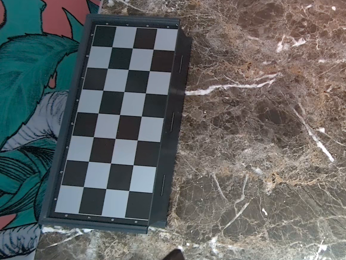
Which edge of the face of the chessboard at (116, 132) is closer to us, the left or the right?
The right edge

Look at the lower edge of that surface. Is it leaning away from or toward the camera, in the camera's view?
Toward the camera

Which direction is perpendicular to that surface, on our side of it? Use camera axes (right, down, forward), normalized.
(-0.48, -0.22, -0.85)

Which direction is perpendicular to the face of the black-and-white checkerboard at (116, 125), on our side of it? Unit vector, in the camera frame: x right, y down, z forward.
(-0.48, -0.22, -0.85)

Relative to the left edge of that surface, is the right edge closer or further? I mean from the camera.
Closer

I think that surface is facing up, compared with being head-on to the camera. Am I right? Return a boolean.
True

